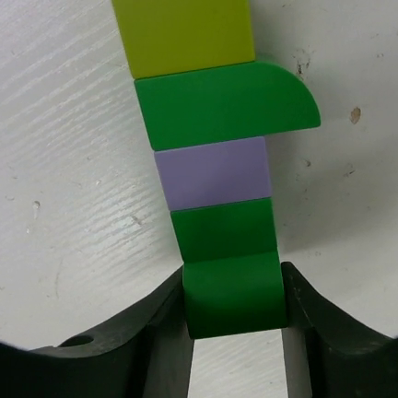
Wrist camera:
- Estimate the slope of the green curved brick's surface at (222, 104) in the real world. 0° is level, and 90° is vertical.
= 2°
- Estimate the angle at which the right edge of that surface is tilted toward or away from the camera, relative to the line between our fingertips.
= 6° away
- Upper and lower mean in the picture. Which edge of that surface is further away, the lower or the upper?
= lower
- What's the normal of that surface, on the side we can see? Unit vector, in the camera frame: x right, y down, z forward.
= x=-0.03, y=0.44, z=-0.90
